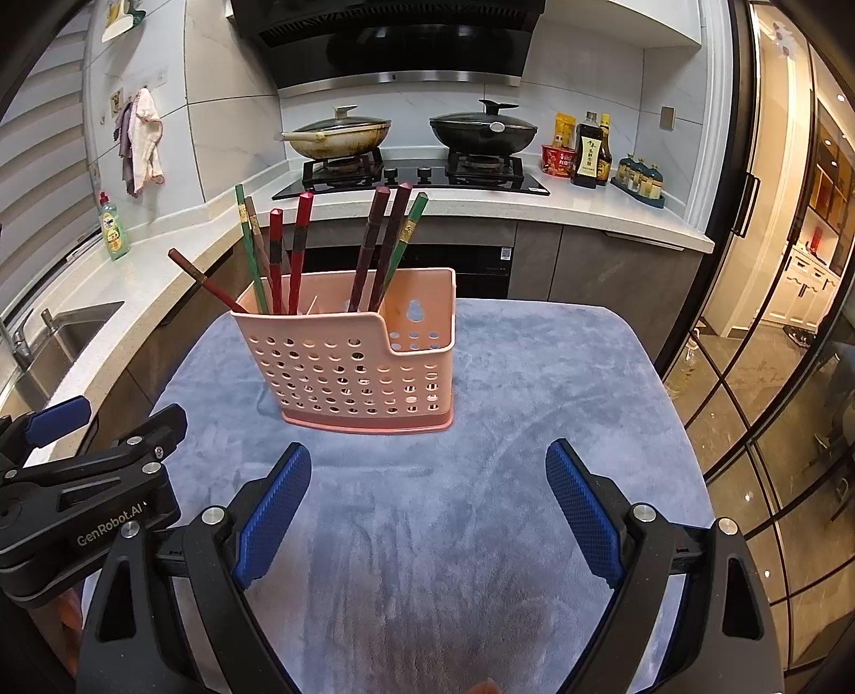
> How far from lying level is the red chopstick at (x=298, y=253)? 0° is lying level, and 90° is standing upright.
68 degrees
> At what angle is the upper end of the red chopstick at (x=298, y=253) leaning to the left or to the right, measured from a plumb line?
17 degrees right
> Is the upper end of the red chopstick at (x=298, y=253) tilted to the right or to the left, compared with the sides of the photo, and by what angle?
7 degrees right
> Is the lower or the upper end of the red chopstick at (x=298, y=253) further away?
Lower
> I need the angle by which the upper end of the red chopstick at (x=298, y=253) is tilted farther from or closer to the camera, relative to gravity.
15 degrees closer
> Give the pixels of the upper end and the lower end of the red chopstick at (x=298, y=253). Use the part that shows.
(x=307, y=191) and (x=292, y=314)
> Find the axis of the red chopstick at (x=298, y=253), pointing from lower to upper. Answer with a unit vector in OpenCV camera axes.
(0.33, -0.64, -0.70)
